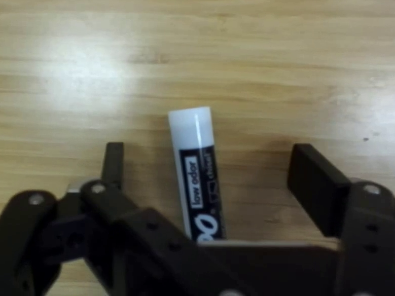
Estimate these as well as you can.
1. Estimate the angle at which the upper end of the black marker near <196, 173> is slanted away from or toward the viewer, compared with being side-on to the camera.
9° toward
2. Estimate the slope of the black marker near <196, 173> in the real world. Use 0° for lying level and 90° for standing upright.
2°
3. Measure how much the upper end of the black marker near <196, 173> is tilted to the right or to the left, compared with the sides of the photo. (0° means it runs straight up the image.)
9° left
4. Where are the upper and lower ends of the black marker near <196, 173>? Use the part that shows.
<185, 108> and <207, 241>
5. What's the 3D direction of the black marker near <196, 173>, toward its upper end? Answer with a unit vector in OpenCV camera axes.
[-0.16, -0.98, -0.09]
